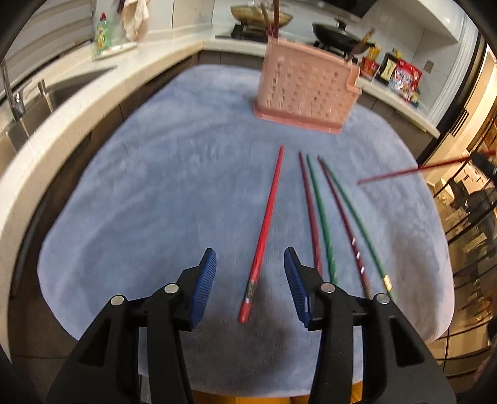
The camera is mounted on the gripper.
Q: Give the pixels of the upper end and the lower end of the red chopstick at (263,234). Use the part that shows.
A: (282,144) and (241,323)
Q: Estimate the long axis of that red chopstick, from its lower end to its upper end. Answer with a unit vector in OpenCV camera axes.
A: [0.24, -0.79, 0.57]
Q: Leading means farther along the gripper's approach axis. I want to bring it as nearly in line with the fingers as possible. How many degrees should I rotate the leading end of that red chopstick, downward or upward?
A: Turn it down by 39 deg
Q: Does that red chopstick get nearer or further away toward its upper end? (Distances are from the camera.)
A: Further away
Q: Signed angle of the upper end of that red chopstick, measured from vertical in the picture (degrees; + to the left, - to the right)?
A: -13
